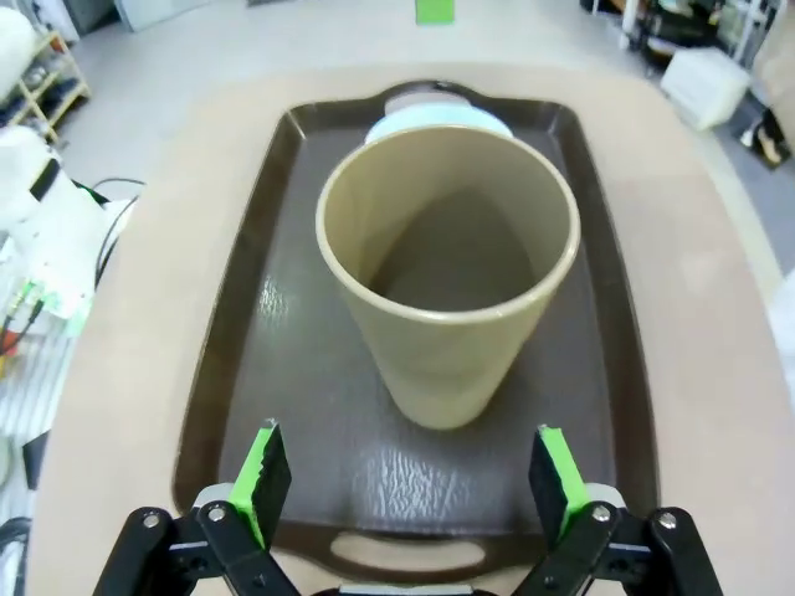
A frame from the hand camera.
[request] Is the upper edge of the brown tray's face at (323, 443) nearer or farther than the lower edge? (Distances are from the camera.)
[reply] Farther.
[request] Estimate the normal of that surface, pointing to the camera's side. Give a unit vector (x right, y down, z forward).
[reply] (-0.09, -0.52, -0.85)
